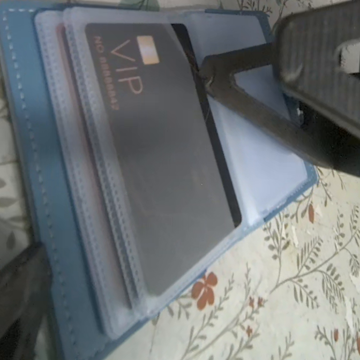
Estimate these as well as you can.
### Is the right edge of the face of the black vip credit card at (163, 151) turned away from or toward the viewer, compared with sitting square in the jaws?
away from the viewer

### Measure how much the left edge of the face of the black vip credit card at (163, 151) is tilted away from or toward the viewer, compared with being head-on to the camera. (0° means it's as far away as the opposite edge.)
toward the viewer by 41°

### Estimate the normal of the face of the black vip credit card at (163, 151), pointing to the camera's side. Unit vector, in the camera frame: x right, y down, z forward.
[0.68, -0.12, -0.73]

